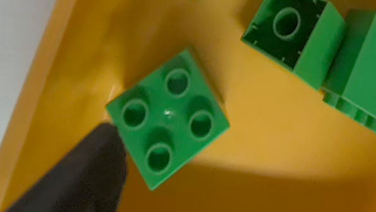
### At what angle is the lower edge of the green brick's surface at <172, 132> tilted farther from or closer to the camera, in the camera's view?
12° farther

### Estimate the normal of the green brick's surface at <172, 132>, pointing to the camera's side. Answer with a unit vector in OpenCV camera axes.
[0.01, 0.17, -0.98]

